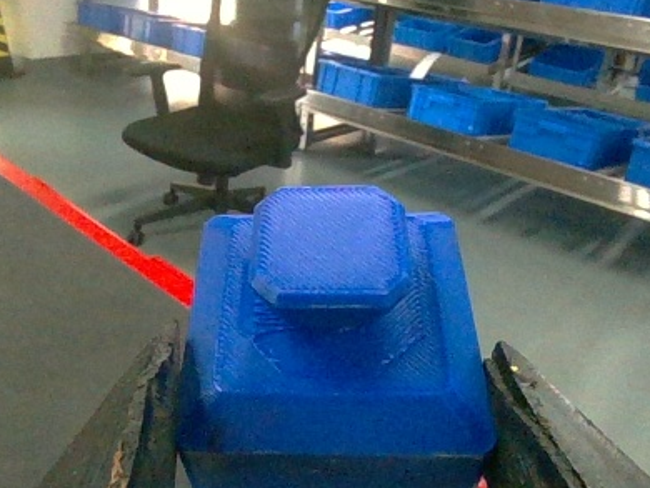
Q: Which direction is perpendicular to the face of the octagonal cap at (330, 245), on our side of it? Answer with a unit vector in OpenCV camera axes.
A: x=-0.02, y=-0.63, z=-0.78
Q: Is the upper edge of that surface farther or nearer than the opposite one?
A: farther
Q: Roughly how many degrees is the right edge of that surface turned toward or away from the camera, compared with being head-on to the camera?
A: toward the camera by 1 degree
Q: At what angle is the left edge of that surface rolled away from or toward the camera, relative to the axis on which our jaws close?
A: away from the camera by 3 degrees
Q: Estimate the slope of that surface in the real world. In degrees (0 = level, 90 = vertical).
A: 26 degrees
